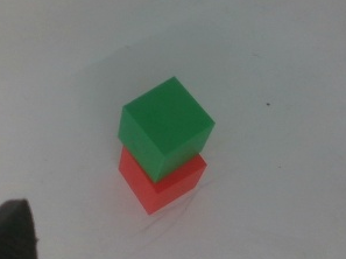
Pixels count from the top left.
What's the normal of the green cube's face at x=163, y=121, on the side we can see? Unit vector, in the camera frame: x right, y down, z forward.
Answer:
(0.16, -0.36, -0.92)
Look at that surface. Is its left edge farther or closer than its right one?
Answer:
closer
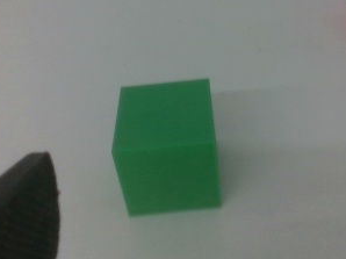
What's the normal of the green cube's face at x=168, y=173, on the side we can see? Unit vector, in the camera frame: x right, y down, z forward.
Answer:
(0.01, 0.70, -0.71)
